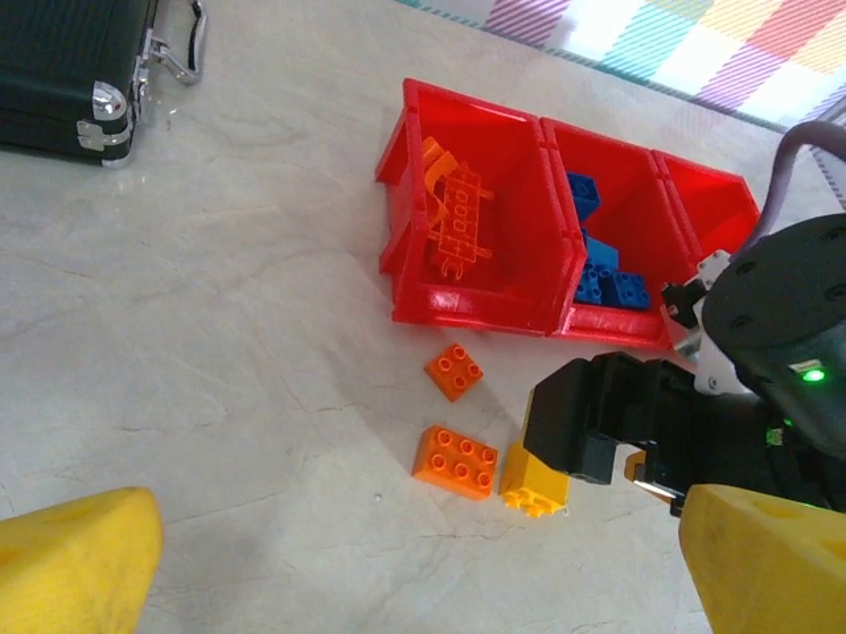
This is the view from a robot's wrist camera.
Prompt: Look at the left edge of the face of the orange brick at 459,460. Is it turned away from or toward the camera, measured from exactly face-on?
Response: toward

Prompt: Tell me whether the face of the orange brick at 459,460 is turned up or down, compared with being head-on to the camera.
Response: up

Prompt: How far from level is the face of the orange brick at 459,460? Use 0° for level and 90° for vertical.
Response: 2°

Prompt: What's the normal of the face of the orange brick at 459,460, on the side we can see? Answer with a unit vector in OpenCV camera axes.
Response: [0.35, -0.48, -0.80]

